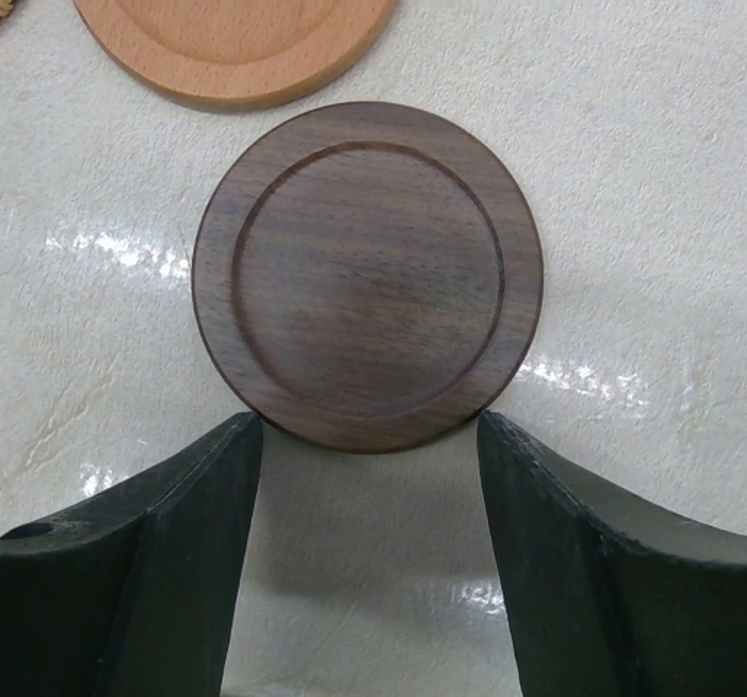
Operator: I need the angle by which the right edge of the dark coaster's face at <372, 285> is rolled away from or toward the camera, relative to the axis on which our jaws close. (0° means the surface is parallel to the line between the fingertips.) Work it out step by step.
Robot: Normal (right, down, forward): x=0.00, y=-0.03, z=-1.00
Line between the fingertips: x=1.00, y=0.00, z=0.00
Result: 0°
